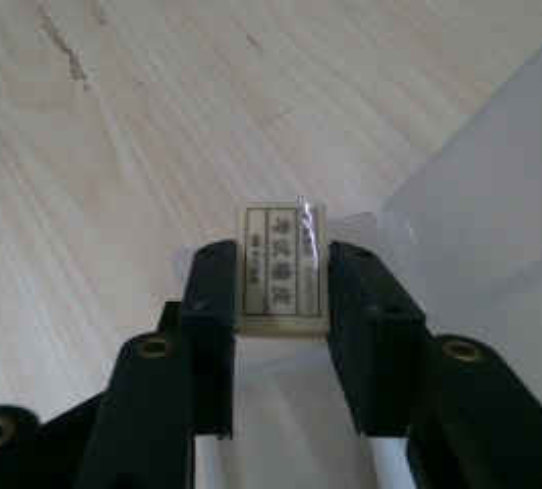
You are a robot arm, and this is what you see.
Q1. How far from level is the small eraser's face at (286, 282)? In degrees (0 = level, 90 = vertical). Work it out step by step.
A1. Normal (right, down, forward): x=0.04, y=-0.28, z=-0.96
Up: x=0.03, y=-0.42, z=-0.91
Result: 9 deg

